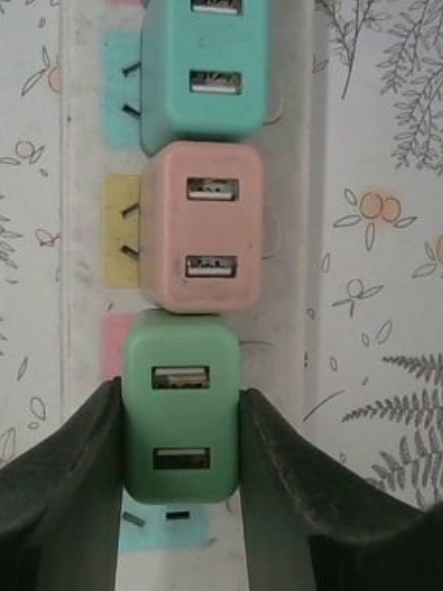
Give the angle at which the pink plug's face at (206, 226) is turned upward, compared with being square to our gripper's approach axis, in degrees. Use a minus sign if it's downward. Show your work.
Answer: Normal (right, down, forward): x=0.16, y=0.06, z=-0.99
Fingers: x=-0.03, y=-0.74, z=0.68
Result: 44
